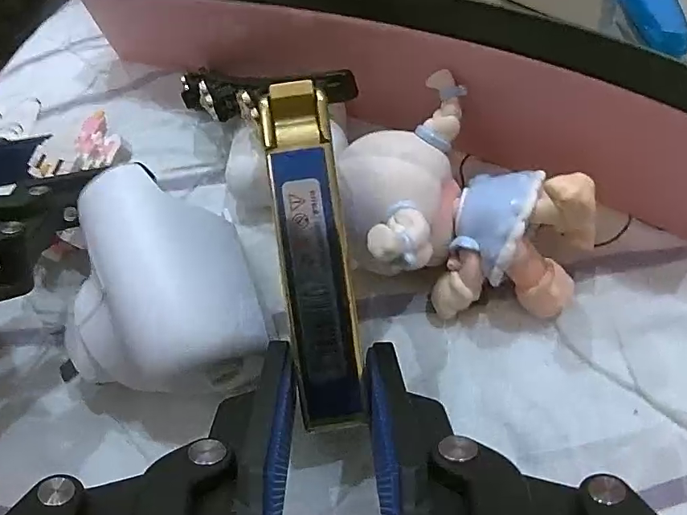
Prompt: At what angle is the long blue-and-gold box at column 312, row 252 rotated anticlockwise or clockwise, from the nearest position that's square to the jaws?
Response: anticlockwise by 9°

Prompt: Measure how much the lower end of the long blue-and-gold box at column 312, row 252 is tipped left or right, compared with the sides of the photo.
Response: right by 8°

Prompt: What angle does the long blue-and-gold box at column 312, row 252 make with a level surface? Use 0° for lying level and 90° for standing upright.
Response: 24°

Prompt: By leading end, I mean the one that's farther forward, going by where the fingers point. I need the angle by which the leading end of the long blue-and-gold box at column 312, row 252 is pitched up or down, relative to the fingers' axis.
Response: up by 68°

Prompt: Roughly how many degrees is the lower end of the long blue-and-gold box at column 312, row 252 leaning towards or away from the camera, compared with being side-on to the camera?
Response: towards by 6°

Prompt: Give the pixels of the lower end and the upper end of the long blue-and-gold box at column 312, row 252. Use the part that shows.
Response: column 338, row 426 and column 288, row 78

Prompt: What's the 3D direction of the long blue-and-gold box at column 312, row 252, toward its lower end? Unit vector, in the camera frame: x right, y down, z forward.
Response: x=0.15, y=0.99, z=-0.07

